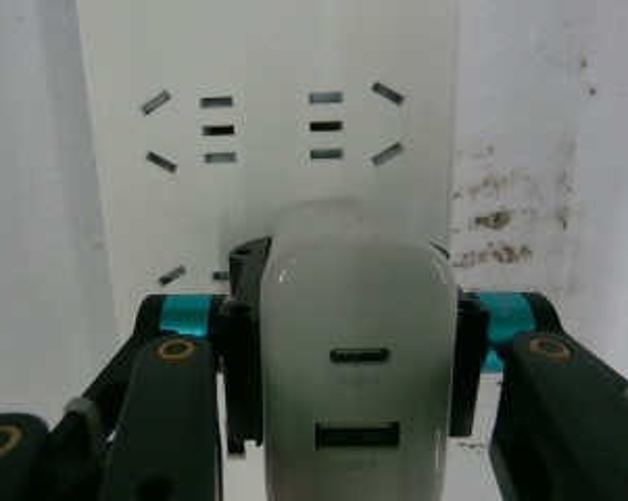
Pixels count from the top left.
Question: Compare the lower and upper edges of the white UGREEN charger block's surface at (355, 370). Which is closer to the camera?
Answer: the upper edge

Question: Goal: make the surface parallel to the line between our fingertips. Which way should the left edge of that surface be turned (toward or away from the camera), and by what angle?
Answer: turn it 1 deg toward the camera

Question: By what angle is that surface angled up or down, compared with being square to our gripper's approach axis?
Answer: 5 deg up

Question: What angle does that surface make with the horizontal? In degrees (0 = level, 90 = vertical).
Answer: 1 deg

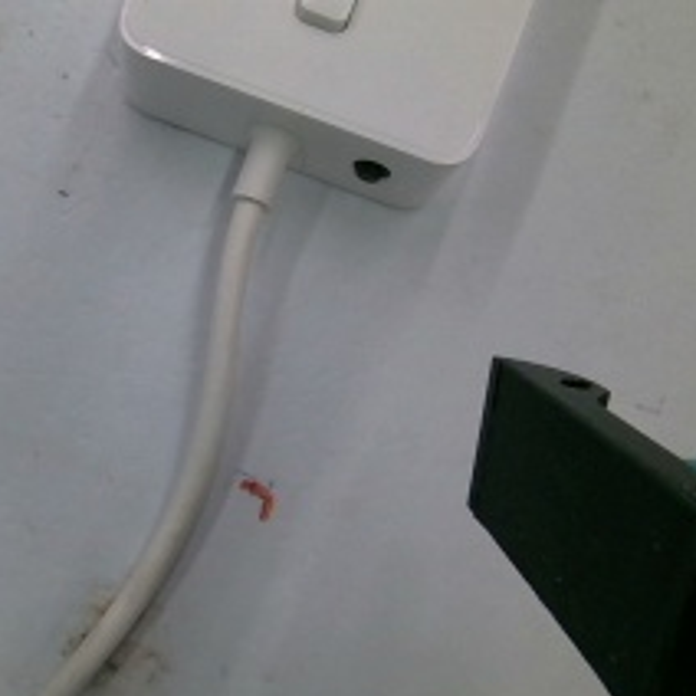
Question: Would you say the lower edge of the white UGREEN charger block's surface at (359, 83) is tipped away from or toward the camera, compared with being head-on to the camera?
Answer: toward the camera

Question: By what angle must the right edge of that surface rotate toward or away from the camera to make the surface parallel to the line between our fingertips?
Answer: 0 deg

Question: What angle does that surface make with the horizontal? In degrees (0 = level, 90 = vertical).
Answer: 1 deg

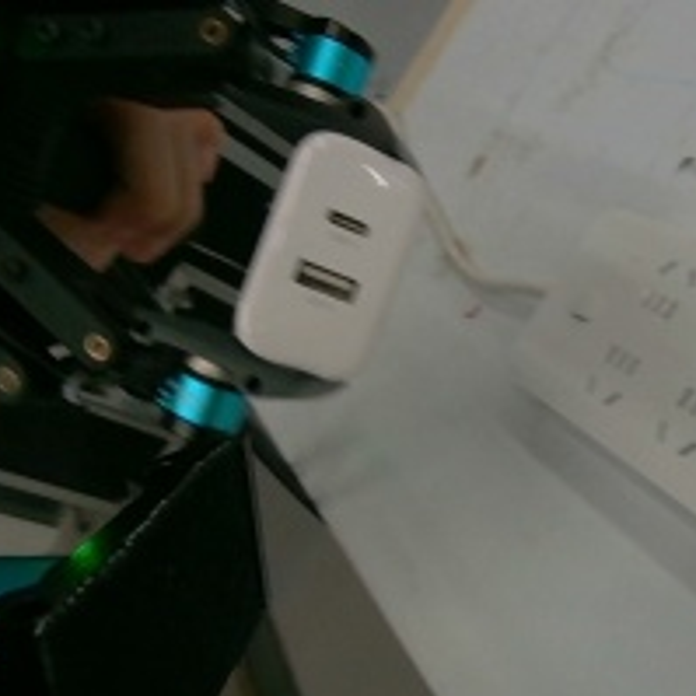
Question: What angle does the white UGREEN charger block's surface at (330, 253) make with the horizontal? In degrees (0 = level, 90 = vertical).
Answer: 70 deg

